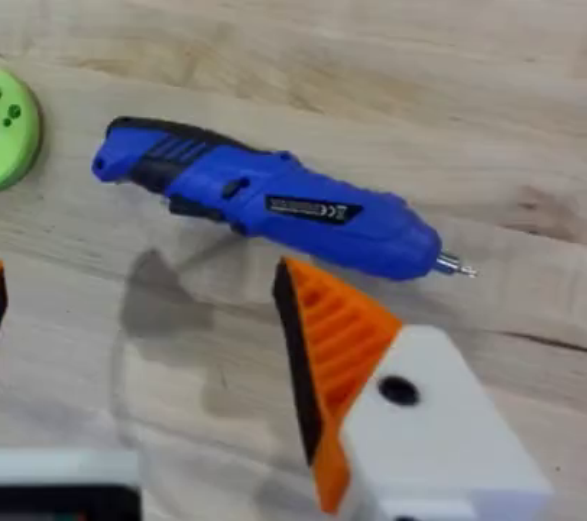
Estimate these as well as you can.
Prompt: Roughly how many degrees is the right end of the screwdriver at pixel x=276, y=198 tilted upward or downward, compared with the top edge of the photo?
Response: 21° down.

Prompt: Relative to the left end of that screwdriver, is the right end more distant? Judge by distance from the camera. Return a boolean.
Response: False

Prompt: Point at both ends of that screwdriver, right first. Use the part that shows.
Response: x=475, y=275 and x=104, y=131

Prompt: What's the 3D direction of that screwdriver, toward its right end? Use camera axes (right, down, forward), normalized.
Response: (0.91, 0.41, -0.12)

